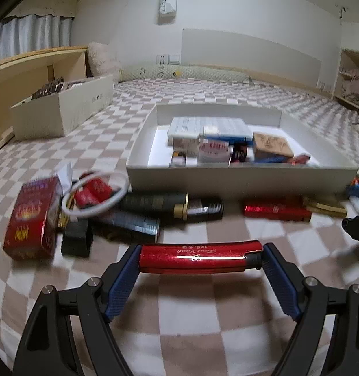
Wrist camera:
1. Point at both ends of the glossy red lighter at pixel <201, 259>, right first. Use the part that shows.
<263, 252> and <139, 260>
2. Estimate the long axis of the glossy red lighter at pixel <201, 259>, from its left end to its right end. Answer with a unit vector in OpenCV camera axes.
x=1.00, y=-0.03, z=-0.03
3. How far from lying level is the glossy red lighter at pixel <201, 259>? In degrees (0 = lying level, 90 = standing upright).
0 degrees
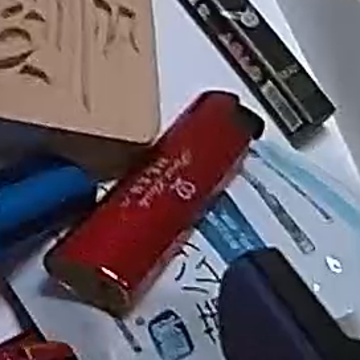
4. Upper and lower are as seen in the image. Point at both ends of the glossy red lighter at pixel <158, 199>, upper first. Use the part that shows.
<236, 99> and <76, 296>
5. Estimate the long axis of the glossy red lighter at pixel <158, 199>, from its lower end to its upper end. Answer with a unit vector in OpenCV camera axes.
x=0.44, y=-0.55, z=0.71
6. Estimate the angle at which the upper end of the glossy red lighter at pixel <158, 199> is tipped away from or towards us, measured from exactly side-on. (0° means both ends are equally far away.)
Away from us by 44 degrees
